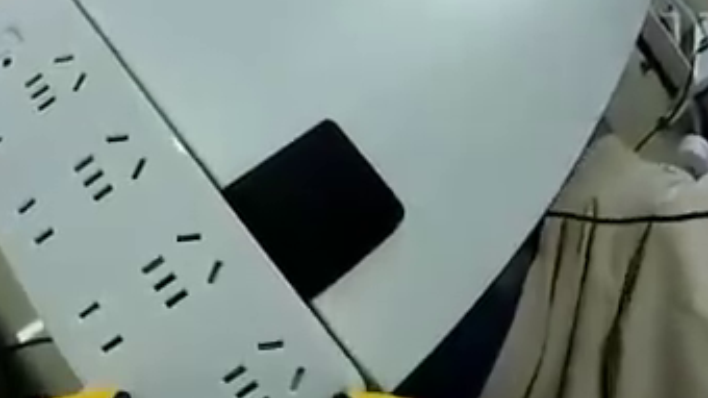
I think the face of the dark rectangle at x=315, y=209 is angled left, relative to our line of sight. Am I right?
no
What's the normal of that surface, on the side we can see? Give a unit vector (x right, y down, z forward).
x=0.35, y=-0.30, z=-0.88
